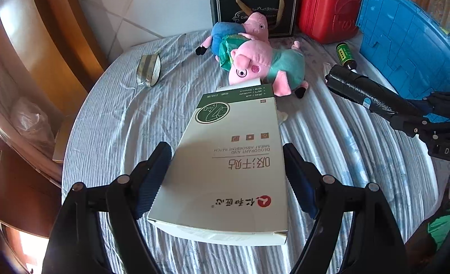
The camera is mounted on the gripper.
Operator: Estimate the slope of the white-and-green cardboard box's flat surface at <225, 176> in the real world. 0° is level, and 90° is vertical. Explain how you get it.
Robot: Normal (right, down, forward): (-0.25, -0.71, -0.66)
Up: (-0.07, -0.43, -0.90)
Result: 24 deg.
